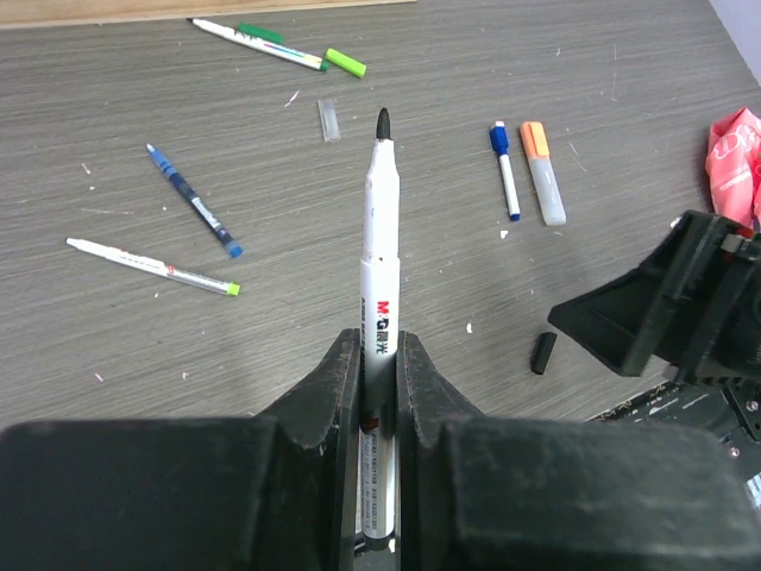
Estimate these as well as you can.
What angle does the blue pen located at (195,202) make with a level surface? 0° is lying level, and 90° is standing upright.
1 degree

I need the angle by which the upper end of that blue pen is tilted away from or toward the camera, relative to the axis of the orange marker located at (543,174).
0 degrees

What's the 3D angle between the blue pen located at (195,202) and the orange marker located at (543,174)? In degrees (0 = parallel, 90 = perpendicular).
34 degrees

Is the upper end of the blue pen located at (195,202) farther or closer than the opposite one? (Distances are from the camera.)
farther

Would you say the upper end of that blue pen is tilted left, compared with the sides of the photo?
yes

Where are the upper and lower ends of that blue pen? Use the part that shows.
(147,144) and (239,255)

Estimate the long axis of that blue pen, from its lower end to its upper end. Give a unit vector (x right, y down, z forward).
x=-0.65, y=-0.75, z=0.07

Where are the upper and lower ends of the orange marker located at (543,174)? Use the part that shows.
(530,121) and (556,226)

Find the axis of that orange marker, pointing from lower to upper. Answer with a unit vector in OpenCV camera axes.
x=-0.13, y=-0.96, z=0.23

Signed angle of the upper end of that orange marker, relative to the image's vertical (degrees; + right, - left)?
-14

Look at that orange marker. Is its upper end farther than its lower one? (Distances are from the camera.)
yes

